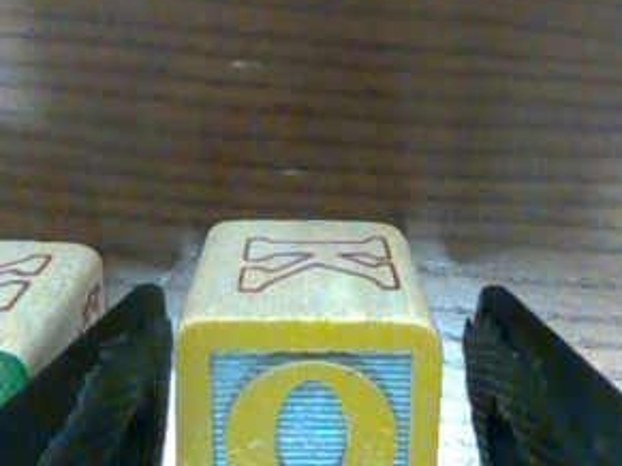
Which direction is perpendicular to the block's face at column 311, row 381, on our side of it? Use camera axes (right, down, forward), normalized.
[0.01, 0.34, -0.94]
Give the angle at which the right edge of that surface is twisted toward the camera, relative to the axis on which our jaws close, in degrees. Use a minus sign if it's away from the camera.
0
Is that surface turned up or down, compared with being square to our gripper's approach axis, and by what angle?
Up by 19°.
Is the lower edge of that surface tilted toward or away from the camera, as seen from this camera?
Away from the camera.
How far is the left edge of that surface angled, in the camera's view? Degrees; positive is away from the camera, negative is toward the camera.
0
